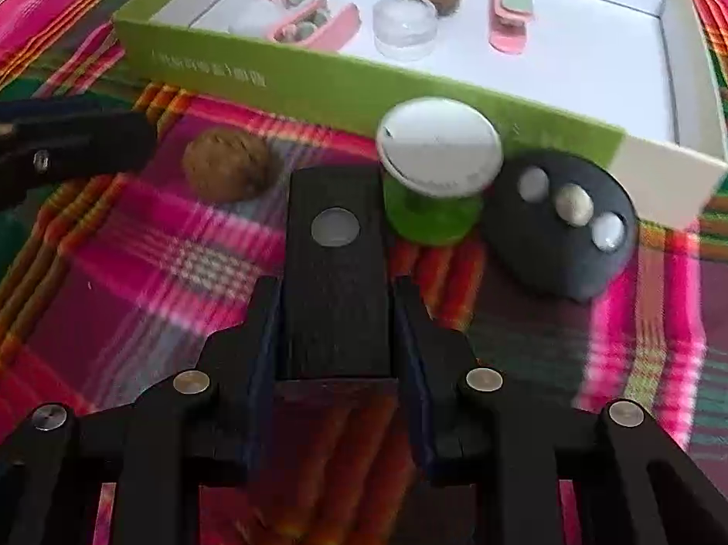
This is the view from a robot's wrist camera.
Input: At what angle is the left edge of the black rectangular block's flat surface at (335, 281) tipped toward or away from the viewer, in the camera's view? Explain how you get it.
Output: Normal (right, down, forward): (-0.01, -0.48, -0.88)
Result: Away by 4 degrees
